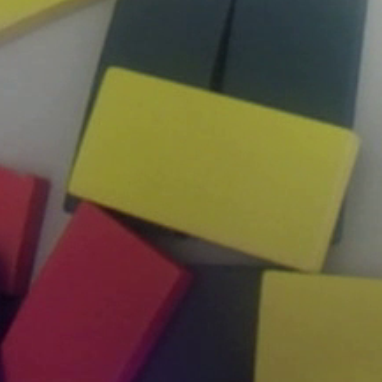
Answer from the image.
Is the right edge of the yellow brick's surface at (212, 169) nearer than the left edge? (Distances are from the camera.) Yes
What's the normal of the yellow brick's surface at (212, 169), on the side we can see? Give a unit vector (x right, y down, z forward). x=-0.35, y=-0.13, z=-0.93
